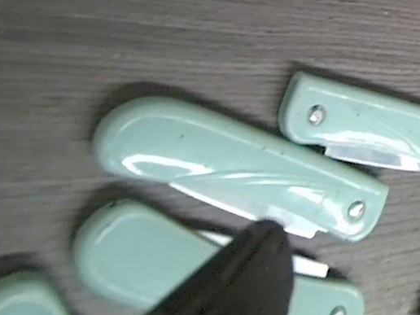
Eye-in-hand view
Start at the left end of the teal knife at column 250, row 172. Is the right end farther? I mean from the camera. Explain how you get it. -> Ends: right column 378, row 219; left column 103, row 118
Axis, left to right (right, down, forward): x=0.87, y=0.39, z=0.30
Result: Yes
